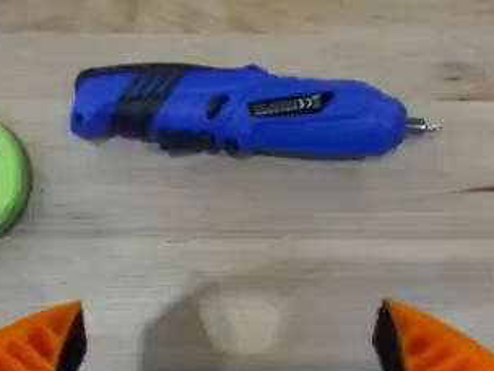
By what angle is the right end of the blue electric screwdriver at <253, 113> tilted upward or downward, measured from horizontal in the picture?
Downward by 7°
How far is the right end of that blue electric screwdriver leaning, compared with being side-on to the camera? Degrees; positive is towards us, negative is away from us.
0
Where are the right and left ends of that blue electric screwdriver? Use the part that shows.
<436, 134> and <72, 92>
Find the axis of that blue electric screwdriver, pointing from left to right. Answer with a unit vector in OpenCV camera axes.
[0.99, 0.12, 0.00]
